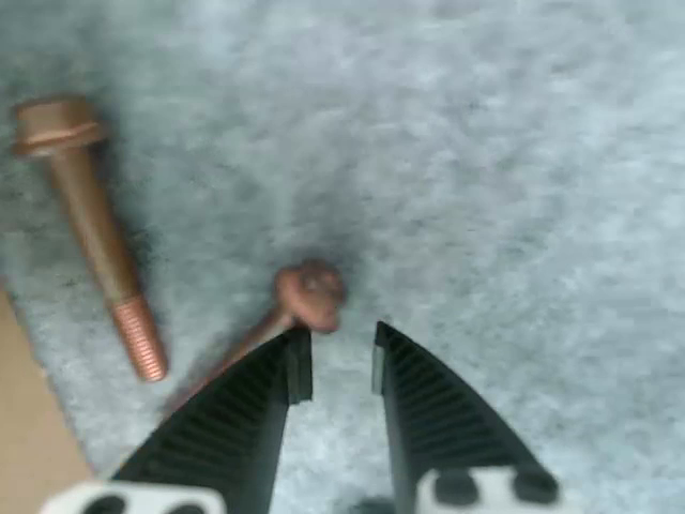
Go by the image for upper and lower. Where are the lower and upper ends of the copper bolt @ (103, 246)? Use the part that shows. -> (157, 380) and (44, 99)
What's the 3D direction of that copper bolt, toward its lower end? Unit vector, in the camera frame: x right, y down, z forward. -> x=0.11, y=0.86, z=0.50
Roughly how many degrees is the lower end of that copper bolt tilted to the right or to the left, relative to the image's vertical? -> to the right by 22°
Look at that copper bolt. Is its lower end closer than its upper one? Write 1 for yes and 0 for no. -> 0
